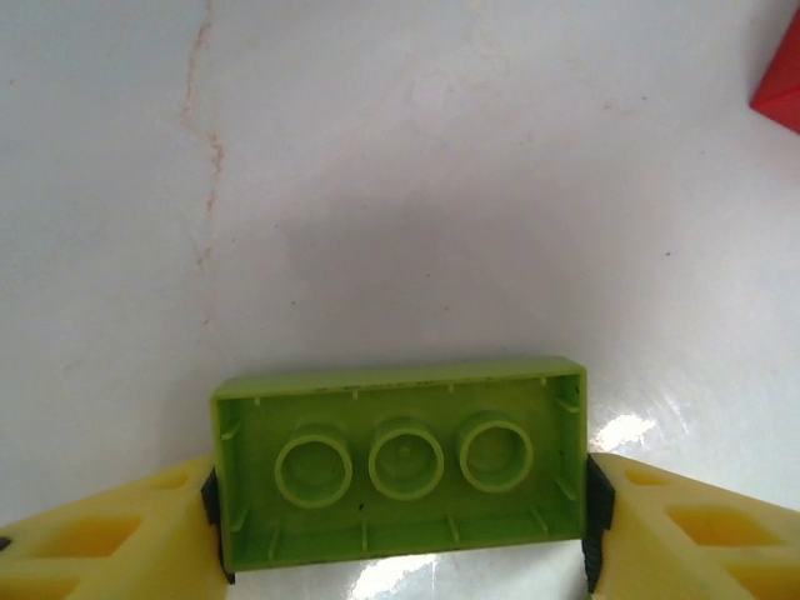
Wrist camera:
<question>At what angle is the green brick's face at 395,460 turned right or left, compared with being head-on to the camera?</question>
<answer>right by 5 degrees</answer>
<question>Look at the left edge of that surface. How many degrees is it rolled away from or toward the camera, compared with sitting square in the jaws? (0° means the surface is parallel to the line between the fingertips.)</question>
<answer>toward by 6 degrees</answer>
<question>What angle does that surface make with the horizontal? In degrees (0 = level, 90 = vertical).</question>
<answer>2 degrees</answer>
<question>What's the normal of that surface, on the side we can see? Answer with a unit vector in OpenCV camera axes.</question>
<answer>(0.09, 0.07, -0.99)</answer>
